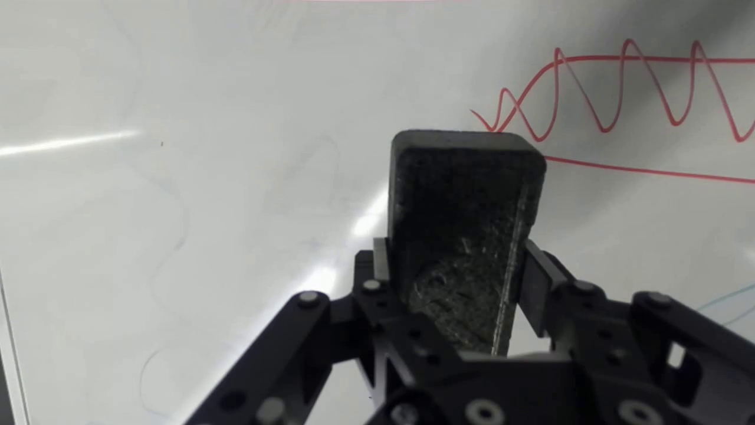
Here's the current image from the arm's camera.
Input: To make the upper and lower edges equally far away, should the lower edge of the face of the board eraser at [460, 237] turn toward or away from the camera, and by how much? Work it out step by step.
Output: Normal (right, down, forward): [0.00, 0.33, -0.95]
Result: turn it 23° toward the camera
